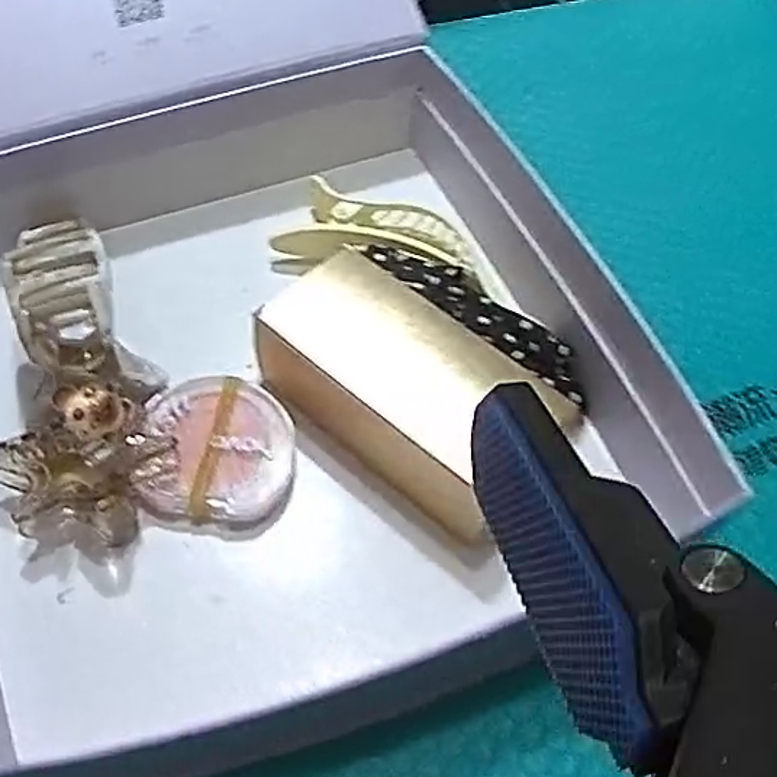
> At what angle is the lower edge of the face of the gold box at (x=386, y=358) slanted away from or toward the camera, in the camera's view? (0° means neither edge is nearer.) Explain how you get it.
Normal (right, down, forward): [0.03, -0.48, -0.88]
Result: Toward by 31 degrees.
